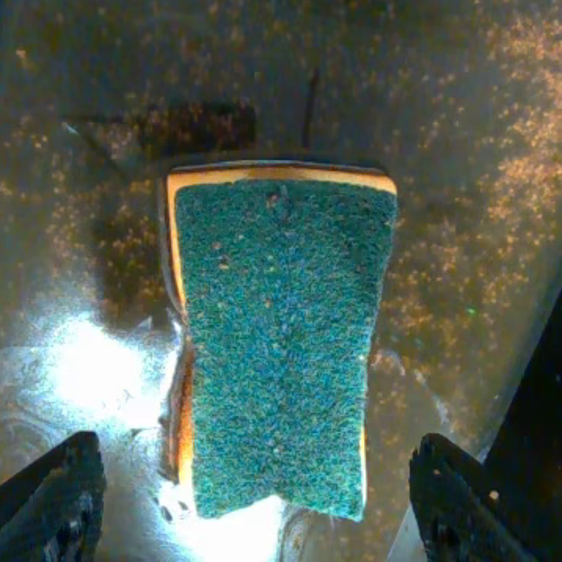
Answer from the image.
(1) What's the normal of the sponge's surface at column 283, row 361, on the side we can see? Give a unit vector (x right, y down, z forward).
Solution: (0.10, 0.25, -0.96)
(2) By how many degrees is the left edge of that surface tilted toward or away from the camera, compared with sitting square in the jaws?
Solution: Toward by 4 degrees.
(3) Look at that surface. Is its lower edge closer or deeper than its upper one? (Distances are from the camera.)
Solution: Deeper.
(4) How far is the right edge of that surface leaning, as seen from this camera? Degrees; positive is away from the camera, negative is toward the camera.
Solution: 7
